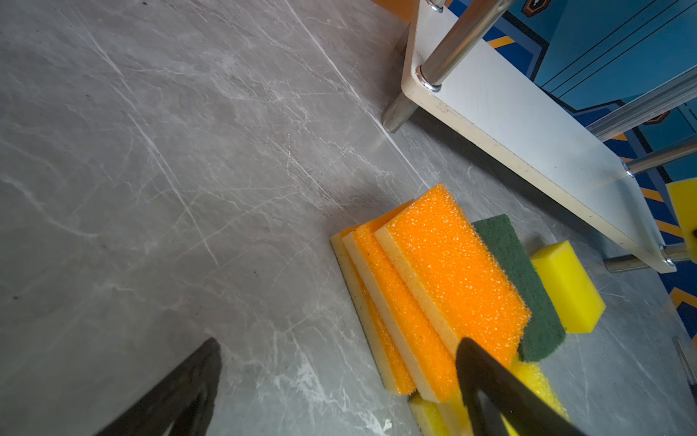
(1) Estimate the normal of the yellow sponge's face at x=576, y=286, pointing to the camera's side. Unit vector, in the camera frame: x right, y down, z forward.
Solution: [0.43, -0.34, -0.83]
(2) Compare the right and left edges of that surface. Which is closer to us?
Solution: The left edge.
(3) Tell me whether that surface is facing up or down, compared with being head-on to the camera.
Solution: Up.
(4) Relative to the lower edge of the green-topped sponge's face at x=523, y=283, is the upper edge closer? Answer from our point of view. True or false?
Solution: False.
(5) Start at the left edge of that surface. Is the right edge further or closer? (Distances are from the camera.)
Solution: Further.
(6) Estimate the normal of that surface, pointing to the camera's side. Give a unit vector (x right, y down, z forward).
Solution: [0.42, -0.36, -0.83]
